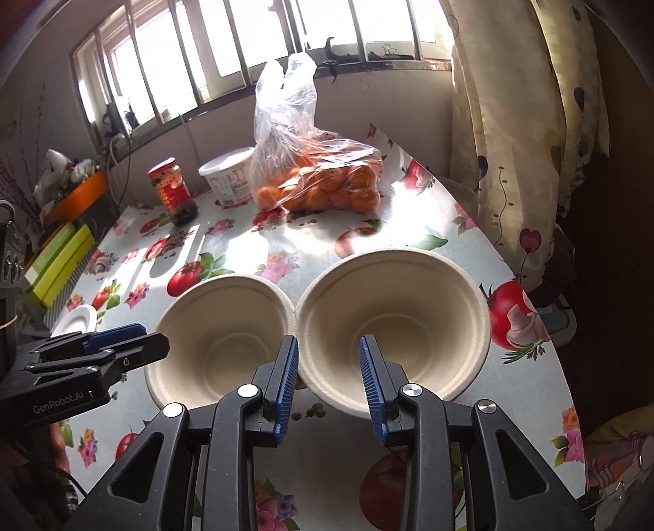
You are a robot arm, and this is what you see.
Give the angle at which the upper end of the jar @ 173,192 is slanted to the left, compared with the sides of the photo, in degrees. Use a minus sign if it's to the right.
26
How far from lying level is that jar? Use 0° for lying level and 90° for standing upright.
89°
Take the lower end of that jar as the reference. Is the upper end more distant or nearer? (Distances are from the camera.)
Nearer
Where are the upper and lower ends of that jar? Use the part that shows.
160,163 and 188,221
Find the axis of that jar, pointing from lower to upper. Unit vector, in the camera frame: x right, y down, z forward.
[-0.19, -0.74, -0.65]
